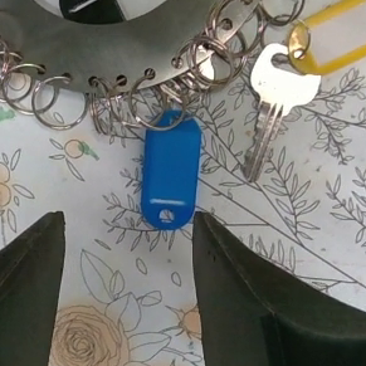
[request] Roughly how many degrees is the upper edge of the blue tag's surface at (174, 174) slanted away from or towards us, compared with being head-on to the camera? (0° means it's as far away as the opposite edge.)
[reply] towards by 8°
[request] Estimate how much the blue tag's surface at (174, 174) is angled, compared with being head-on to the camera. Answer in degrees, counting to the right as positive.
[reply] -4
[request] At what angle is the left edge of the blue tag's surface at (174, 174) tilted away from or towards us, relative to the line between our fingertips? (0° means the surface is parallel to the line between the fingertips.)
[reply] away by 8°
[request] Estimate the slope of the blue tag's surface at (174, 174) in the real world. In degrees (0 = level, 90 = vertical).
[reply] 4°
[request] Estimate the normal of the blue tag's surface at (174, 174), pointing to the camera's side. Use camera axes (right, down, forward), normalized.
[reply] [-0.05, 0.15, -0.99]
